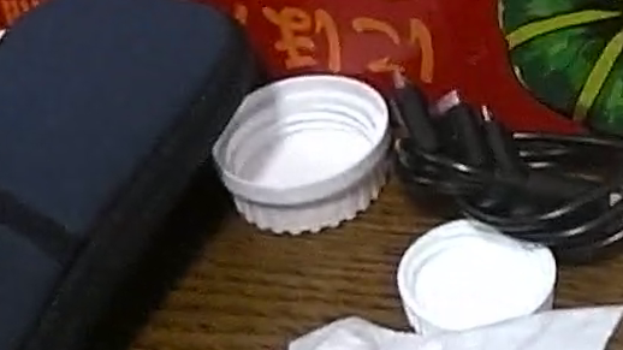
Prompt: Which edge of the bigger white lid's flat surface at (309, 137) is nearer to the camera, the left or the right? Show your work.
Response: Normal (right, down, forward): x=-0.24, y=-0.65, z=-0.73
Result: Right.

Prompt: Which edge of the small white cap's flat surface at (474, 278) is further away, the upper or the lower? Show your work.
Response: Normal (right, down, forward): x=-0.21, y=-0.75, z=-0.63
Result: Upper.

